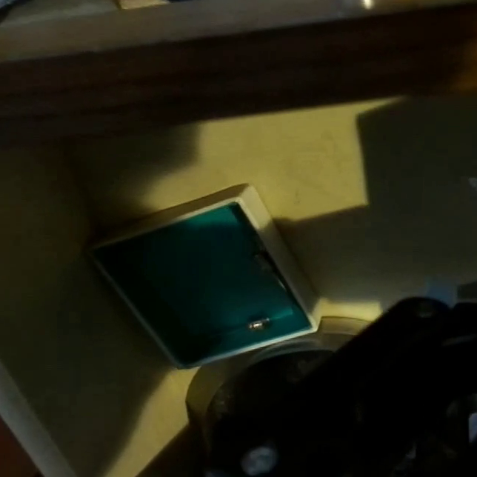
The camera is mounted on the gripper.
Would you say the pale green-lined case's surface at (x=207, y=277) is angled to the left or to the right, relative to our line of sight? Left.
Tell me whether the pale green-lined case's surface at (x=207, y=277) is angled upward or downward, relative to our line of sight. Down.
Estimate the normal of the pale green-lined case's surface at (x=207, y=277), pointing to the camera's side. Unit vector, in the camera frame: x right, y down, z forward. (-0.26, 0.48, -0.84)
